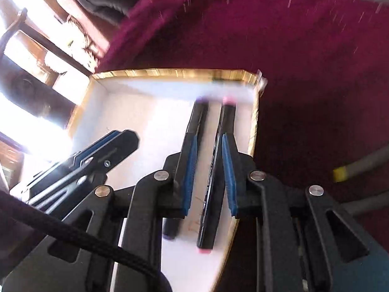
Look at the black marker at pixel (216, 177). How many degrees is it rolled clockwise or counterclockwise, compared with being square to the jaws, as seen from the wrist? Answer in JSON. {"direction": "clockwise", "degrees": 11}
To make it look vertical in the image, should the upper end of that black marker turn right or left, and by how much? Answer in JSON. {"turn": "left", "degrees": 8}
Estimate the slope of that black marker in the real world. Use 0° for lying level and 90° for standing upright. 0 degrees
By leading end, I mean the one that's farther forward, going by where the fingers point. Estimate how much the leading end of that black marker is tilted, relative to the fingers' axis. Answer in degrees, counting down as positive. -47
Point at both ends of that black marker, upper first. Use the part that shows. (226, 98) and (204, 253)
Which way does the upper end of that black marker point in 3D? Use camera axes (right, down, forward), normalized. [0.16, -0.97, 0.19]
